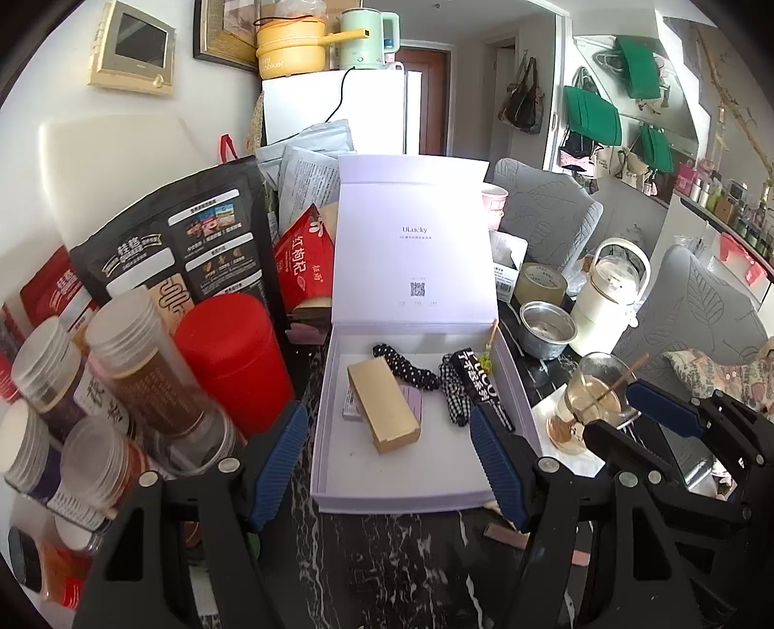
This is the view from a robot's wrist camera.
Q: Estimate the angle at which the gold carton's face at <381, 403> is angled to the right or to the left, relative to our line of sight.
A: To the right by 1 deg.
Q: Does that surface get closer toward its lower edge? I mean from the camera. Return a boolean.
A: True
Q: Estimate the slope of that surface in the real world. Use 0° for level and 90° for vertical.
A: 1 deg.
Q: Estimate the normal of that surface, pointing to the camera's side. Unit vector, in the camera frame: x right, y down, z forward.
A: [0.02, -0.75, -0.67]
